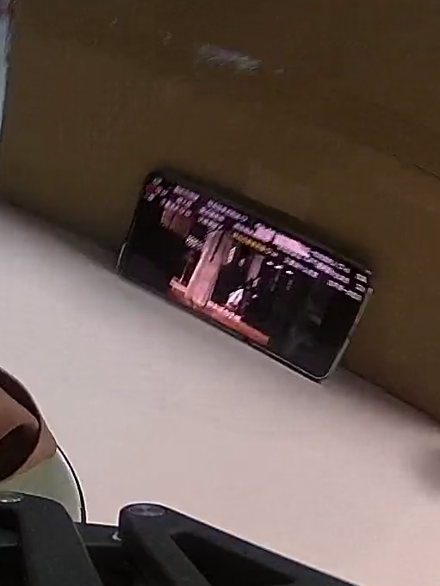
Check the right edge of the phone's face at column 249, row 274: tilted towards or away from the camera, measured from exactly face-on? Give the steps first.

Normal (right, down, forward): (-0.28, 0.13, -0.95)
Result: towards

